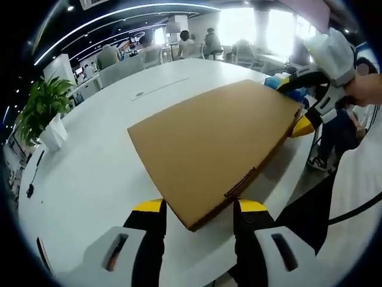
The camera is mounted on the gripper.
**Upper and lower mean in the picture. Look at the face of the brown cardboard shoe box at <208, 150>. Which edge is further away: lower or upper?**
upper

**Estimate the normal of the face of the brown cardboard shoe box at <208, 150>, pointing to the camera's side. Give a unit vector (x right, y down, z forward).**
x=-0.11, y=-0.67, z=-0.74

